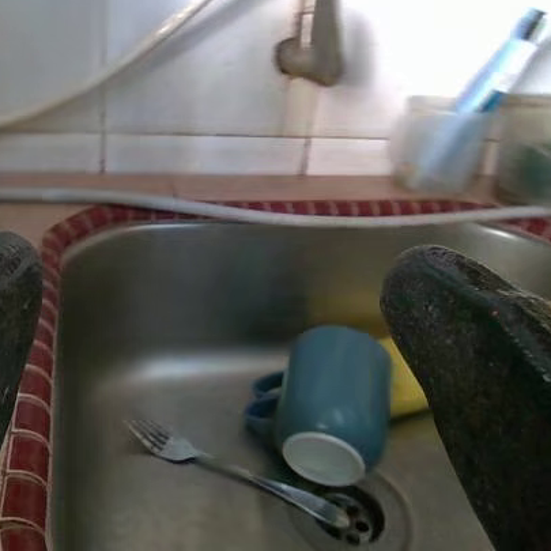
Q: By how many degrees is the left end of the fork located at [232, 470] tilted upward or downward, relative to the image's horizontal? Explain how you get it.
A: Ends: left [123, 426]; right [351, 519]
Result: 22° up.
